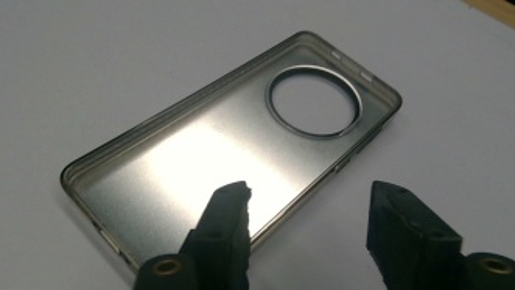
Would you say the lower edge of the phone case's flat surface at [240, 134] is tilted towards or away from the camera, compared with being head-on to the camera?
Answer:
towards
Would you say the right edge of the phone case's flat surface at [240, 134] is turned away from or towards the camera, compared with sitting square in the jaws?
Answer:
away
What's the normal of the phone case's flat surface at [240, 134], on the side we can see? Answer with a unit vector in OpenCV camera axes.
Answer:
(0.12, -0.58, -0.81)
